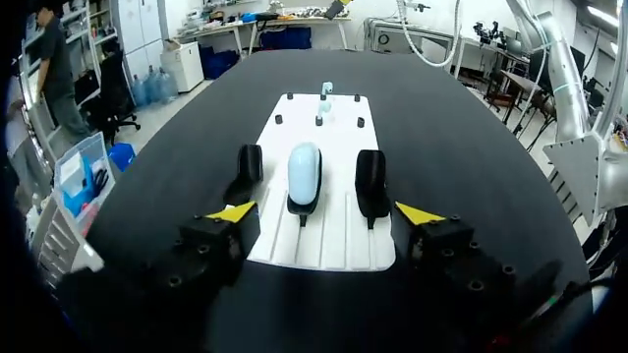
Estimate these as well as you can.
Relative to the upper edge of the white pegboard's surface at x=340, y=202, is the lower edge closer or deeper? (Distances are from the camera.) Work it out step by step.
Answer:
Normal (right, down, forward): x=-0.03, y=-0.67, z=-0.74
Result: closer
